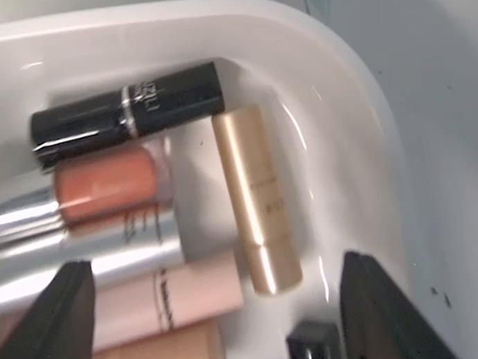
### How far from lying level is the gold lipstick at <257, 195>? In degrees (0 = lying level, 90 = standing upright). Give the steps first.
Ends: lower <283, 293>; upper <234, 108>
Axis, upper to lower (right, down, forward): (0.27, 0.94, 0.19)
Up: (0.09, 0.09, -0.99)
Result: 5 degrees

